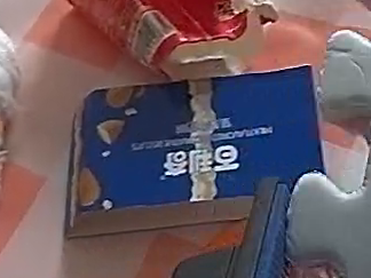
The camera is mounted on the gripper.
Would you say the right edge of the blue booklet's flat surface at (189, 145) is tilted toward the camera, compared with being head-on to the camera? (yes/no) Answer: yes
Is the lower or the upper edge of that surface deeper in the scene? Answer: the upper edge
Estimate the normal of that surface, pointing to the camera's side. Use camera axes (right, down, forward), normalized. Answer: (-0.25, -0.51, -0.82)
